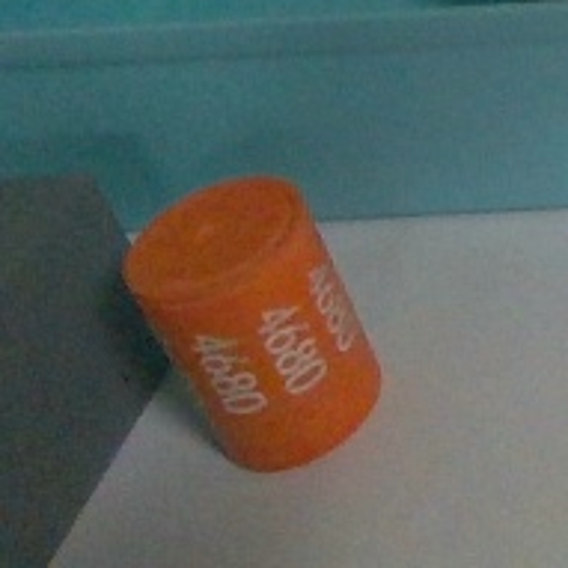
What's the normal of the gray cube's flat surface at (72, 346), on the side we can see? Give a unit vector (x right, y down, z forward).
[0.89, 0.04, -0.45]
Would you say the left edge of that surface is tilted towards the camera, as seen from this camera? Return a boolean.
true
